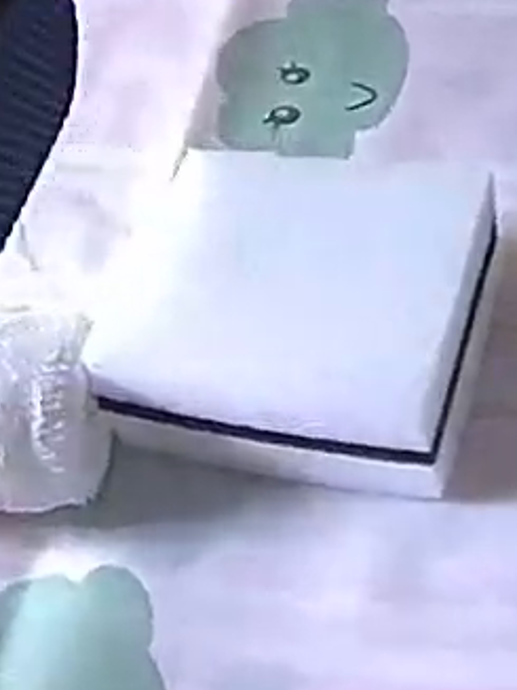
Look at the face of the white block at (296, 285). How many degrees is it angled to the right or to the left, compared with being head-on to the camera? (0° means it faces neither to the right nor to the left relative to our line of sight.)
14 degrees to the left
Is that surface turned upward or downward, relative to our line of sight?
upward
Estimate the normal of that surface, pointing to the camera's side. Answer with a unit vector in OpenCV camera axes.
[-0.21, -0.59, -0.78]
